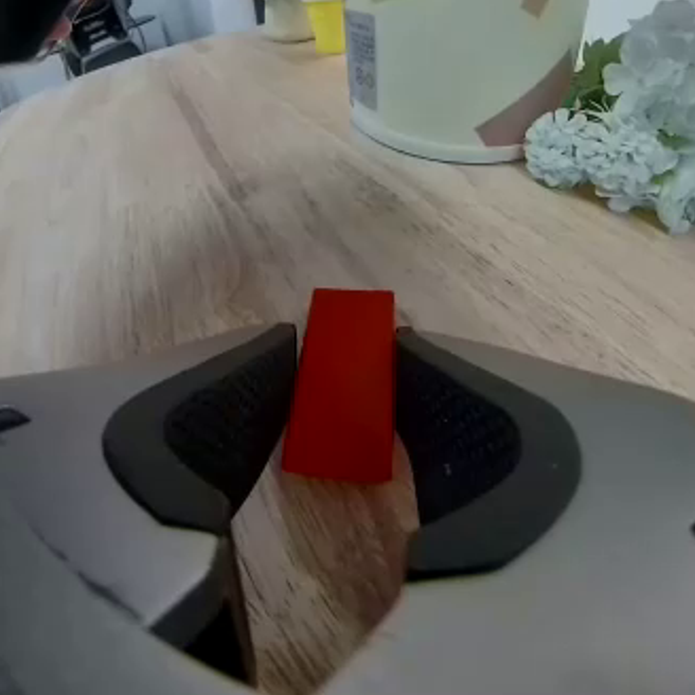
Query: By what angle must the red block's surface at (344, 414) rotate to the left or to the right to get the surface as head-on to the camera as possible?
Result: 0°.
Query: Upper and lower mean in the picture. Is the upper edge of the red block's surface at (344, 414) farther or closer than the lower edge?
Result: Farther.
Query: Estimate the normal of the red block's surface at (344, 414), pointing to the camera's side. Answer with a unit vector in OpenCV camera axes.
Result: (0.00, -0.56, -0.83)
